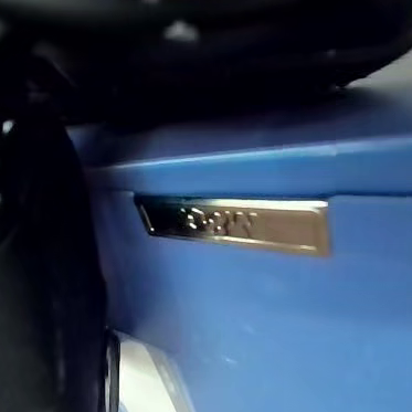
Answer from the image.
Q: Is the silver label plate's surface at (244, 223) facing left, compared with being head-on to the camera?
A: yes
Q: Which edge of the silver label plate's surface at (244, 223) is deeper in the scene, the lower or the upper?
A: lower
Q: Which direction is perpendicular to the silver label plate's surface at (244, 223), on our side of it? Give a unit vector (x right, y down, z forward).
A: [-0.24, 0.53, -0.82]
